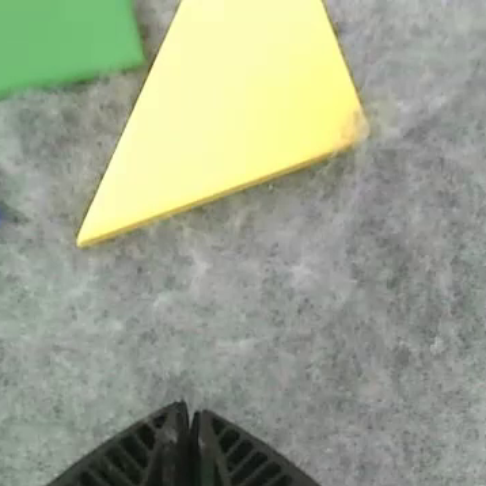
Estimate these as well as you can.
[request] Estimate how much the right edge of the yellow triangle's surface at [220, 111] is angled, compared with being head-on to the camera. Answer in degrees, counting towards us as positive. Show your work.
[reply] Normal (right, down, forward): (0.30, -0.13, -0.95)
Result: -16
